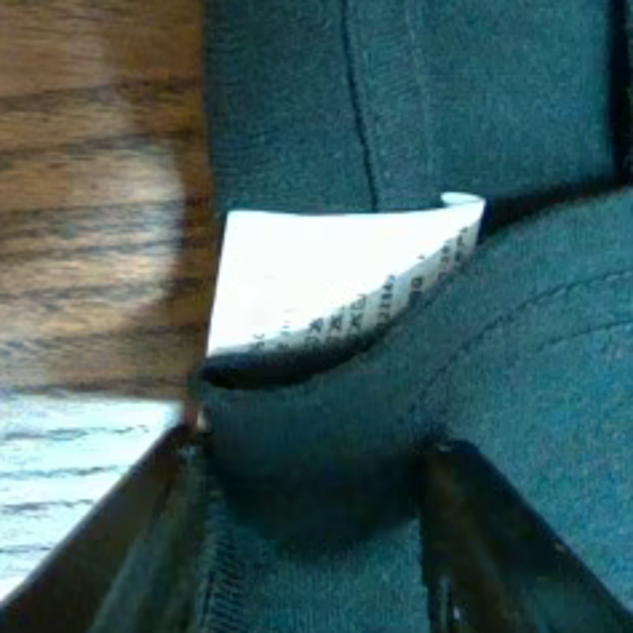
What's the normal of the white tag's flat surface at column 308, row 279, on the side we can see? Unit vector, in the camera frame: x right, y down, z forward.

(0.17, 0.45, -0.88)

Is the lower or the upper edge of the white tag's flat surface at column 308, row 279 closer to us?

upper

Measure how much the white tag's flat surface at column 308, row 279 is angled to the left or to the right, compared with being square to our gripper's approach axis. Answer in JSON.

{"direction": "right", "degrees": 11}

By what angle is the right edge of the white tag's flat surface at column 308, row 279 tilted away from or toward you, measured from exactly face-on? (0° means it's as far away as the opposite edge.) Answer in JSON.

{"direction": "away", "degrees": 10}

